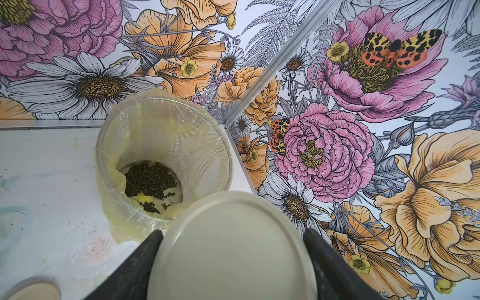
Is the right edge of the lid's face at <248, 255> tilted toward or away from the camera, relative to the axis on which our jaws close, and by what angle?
6° away.
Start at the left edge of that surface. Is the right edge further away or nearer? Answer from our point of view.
Further away.
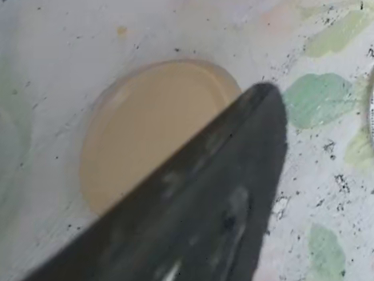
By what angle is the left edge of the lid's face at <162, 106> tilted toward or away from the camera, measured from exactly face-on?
20° away.
